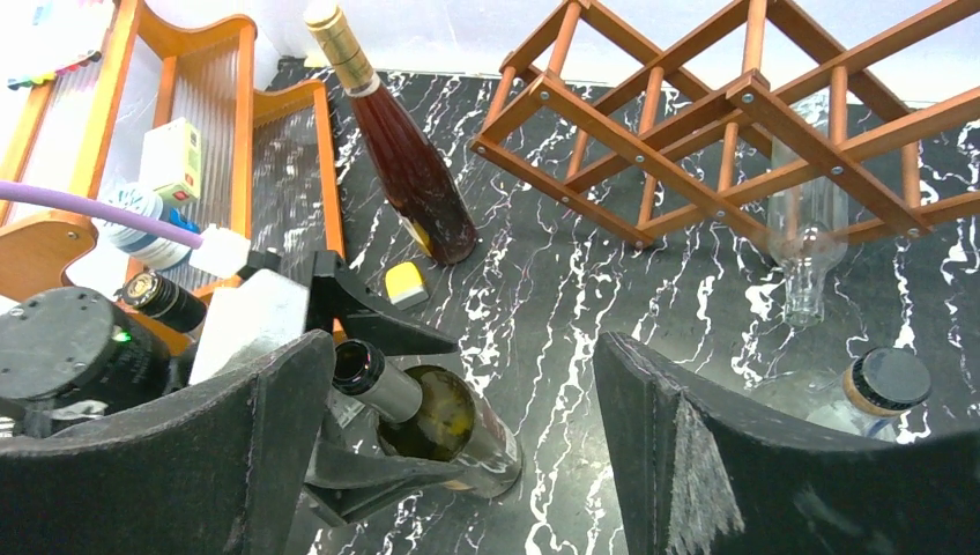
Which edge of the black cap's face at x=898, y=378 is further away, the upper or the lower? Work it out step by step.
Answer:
Normal (right, down, forward): [-0.11, -0.35, -0.93]
Result: upper
